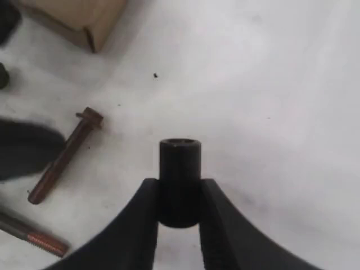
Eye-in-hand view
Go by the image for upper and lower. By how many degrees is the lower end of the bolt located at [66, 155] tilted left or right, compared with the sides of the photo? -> 35° left
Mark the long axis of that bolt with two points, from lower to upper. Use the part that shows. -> [32, 203] and [96, 111]
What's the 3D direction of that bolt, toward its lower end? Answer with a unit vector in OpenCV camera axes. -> x=-0.54, y=0.84, z=-0.08
